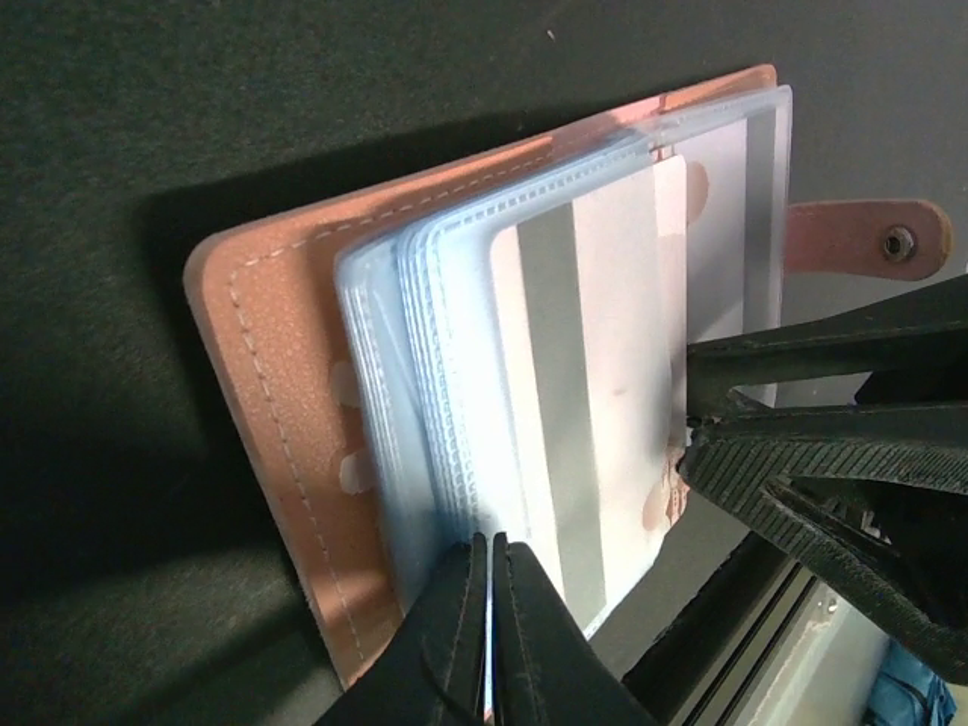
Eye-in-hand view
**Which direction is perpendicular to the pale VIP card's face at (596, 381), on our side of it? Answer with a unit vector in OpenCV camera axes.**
[0.73, 0.19, -0.65]

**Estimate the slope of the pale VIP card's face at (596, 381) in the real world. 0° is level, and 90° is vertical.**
2 degrees

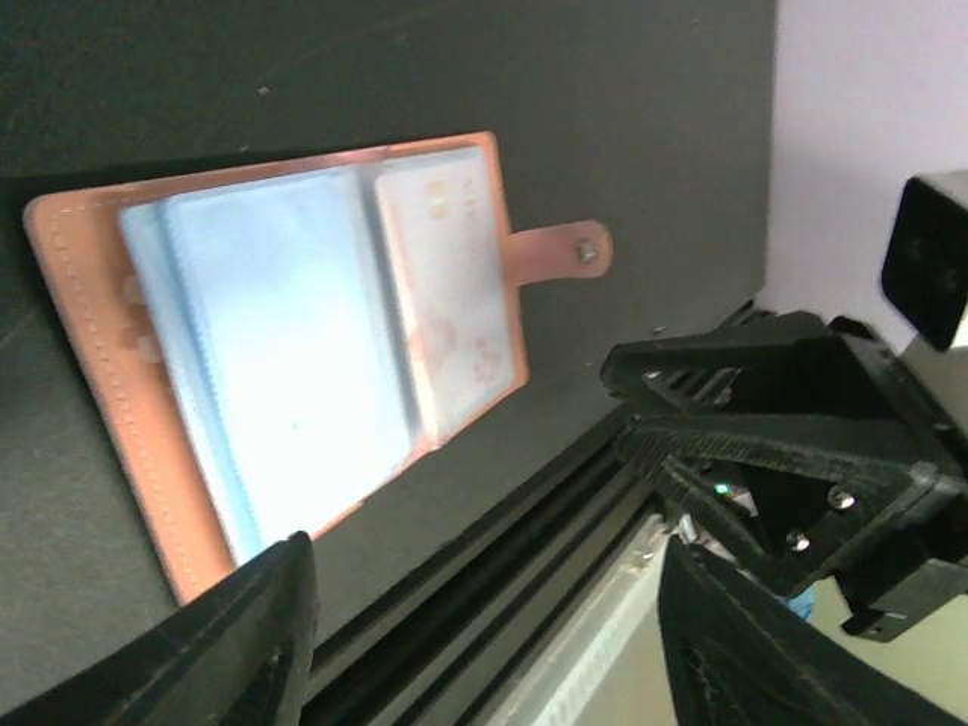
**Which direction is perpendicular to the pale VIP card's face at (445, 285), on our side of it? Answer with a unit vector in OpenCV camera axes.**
[0.82, 0.09, -0.56]

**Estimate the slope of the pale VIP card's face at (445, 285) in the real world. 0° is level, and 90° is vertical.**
1 degree

